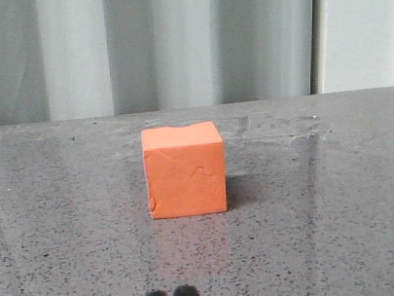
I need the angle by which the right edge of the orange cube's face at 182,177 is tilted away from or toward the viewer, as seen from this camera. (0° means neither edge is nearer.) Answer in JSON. {"direction": "away", "degrees": 2}
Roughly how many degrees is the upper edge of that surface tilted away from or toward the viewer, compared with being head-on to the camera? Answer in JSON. {"direction": "toward", "degrees": 21}
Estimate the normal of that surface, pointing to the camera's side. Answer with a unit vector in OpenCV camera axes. (0.06, 0.30, -0.95)
